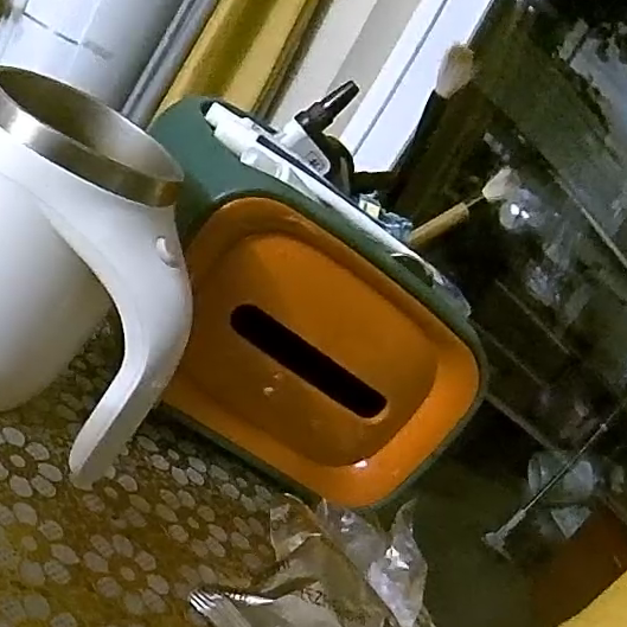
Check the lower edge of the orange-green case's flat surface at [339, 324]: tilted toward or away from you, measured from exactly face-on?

away

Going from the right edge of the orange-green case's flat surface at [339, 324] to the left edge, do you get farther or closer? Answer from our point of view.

closer

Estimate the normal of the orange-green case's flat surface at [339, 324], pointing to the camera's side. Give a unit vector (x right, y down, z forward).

(0.21, 0.56, -0.80)

